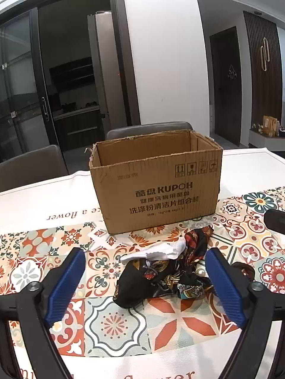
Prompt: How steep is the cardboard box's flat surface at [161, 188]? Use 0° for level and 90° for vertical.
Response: 89 degrees

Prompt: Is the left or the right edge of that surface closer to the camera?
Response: Left

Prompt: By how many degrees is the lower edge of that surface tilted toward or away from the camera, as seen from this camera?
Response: 32 degrees away

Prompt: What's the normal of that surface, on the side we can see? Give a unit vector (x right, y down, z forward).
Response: [0.15, 0.52, -0.84]

